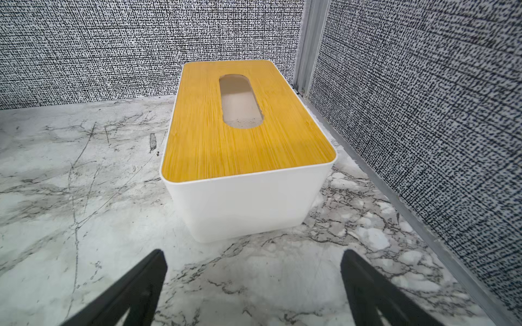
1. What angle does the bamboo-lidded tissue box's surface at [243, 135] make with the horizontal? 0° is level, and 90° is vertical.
1°.
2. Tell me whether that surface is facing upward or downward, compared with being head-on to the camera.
Upward.
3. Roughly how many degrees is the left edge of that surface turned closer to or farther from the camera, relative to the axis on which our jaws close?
Closer to the camera by 2°.
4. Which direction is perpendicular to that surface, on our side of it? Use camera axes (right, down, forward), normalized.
[0.06, -0.69, -0.72]
